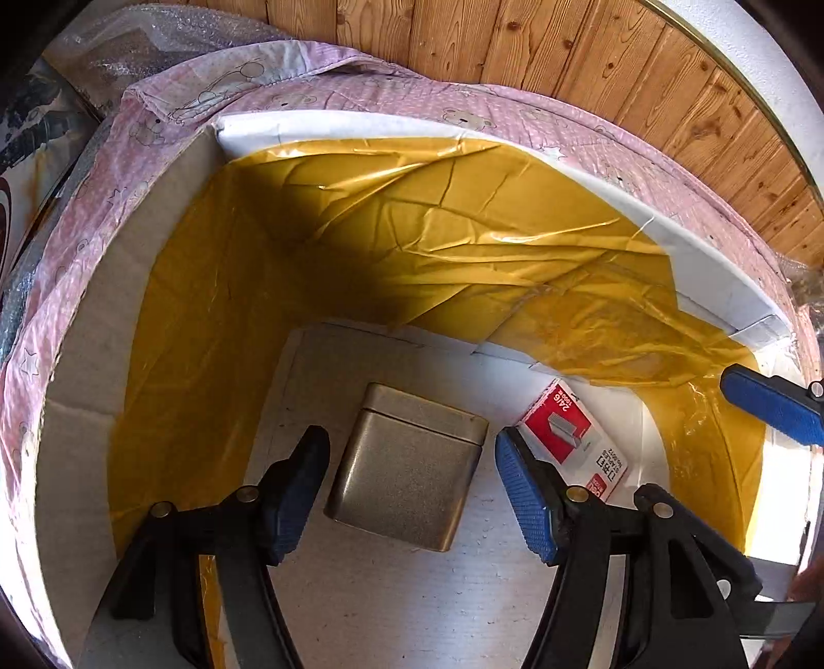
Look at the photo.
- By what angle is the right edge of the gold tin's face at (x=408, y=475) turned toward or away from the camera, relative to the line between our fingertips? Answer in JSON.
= {"direction": "away", "degrees": 5}
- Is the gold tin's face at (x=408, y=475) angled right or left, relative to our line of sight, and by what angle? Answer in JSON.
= {"direction": "right", "degrees": 5}
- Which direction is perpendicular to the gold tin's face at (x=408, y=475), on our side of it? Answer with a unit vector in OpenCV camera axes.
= x=0.10, y=-0.33, z=-0.94
